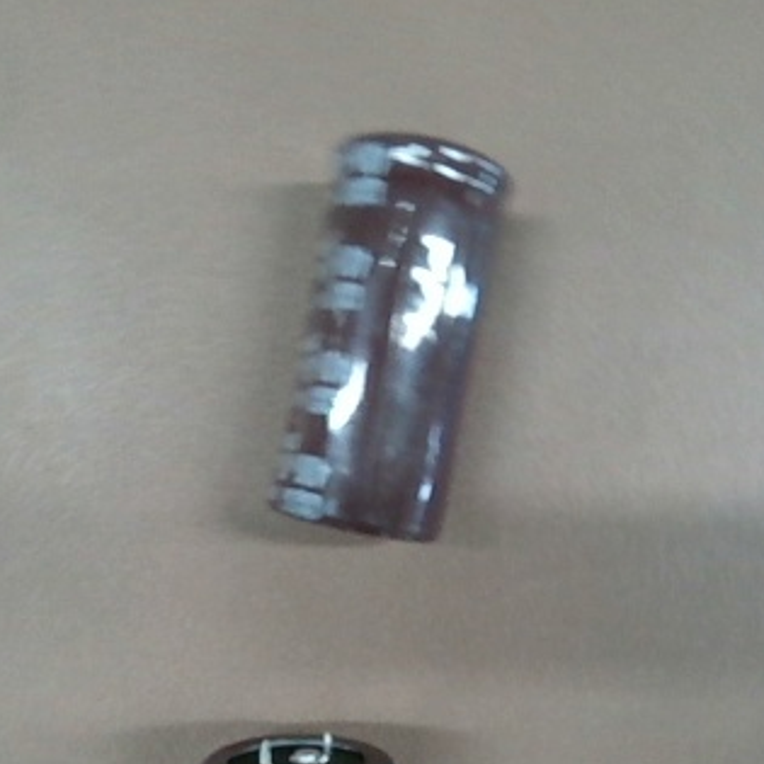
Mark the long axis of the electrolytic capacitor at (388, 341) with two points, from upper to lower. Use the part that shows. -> (421, 136) and (357, 531)
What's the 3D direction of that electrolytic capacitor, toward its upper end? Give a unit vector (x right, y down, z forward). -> (0.16, -0.98, 0.10)
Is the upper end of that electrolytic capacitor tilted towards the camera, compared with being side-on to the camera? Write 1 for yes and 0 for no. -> 0
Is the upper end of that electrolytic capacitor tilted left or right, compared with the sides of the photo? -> right
